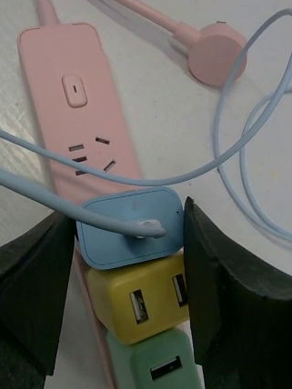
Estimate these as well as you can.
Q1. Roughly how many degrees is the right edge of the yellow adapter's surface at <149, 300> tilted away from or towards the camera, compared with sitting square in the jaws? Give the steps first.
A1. Normal (right, down, forward): [0.29, -0.09, -0.95]
Line between the fingertips: [1.00, 0.00, 0.01]
Result: Away from the camera by 16 degrees

